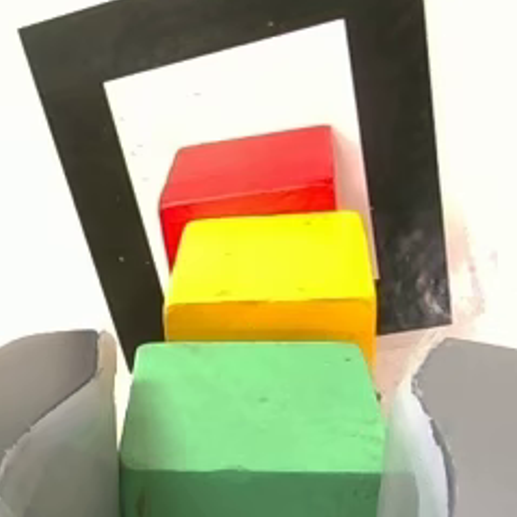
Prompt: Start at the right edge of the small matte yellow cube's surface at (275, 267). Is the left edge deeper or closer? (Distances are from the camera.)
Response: deeper

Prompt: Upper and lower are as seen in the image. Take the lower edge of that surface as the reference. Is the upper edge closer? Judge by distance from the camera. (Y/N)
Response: N

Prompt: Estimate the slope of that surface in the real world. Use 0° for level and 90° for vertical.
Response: 85 deg

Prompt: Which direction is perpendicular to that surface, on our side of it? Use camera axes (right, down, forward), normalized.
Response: (-0.08, -0.87, -0.49)

